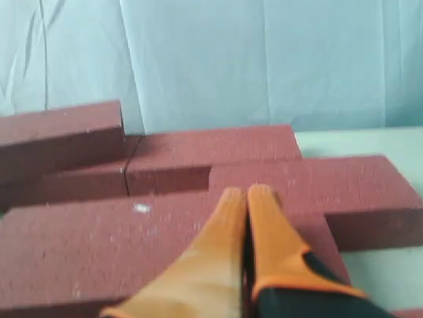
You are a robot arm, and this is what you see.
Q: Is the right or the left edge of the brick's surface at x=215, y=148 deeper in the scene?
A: the left edge
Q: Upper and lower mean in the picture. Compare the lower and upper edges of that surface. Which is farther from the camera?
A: the upper edge
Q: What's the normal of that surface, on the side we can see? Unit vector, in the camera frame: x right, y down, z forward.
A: x=-0.09, y=-0.88, z=-0.47
